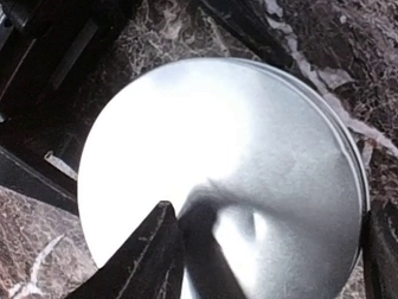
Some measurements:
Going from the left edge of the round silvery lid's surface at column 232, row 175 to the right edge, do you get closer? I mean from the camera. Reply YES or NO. YES
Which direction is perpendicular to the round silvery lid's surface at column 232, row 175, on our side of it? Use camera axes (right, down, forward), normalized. x=-0.42, y=0.05, z=-0.91
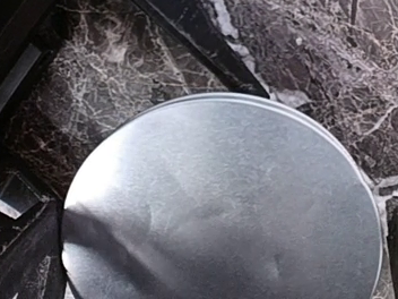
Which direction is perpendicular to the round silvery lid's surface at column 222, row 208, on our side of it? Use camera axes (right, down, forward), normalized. x=-0.10, y=0.10, z=-0.99
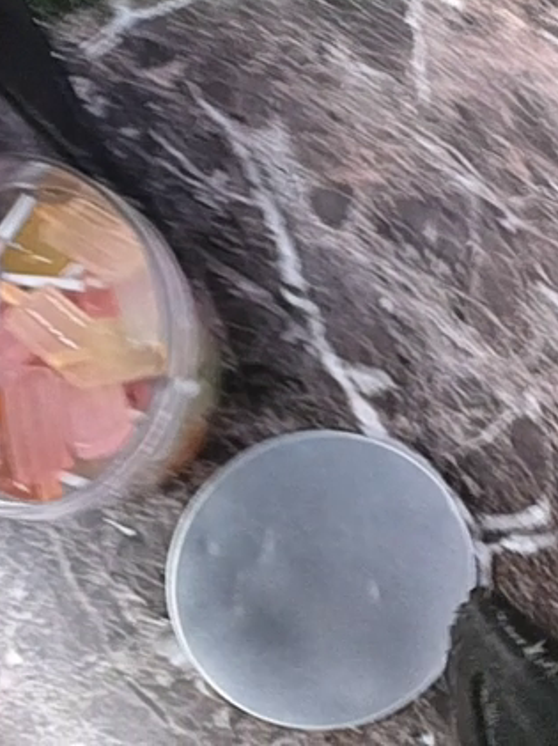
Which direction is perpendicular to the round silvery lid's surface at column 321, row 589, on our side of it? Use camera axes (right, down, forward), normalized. x=-0.02, y=-0.26, z=-0.96
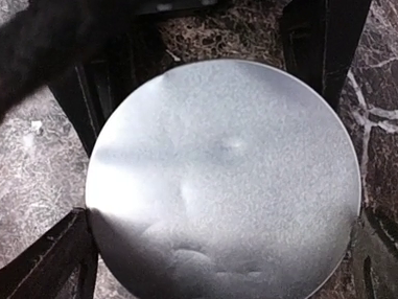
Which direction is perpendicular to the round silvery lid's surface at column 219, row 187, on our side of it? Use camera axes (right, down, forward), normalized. x=-0.01, y=-0.01, z=-1.00
